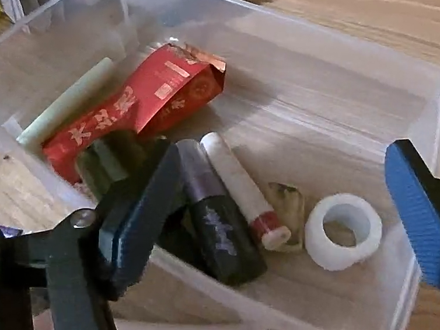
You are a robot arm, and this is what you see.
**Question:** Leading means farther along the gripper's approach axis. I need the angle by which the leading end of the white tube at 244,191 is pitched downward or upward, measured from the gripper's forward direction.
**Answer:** 17 degrees up.

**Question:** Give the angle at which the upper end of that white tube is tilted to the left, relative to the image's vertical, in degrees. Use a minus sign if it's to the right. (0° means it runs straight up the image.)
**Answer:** 33

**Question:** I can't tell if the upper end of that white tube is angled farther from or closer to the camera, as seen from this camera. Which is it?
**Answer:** Farther.

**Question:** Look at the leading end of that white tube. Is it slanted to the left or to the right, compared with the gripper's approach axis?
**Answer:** Left.

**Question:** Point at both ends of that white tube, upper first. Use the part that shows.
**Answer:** 208,133 and 282,248

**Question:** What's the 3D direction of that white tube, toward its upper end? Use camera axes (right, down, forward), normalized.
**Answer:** [-0.39, -0.67, 0.63]

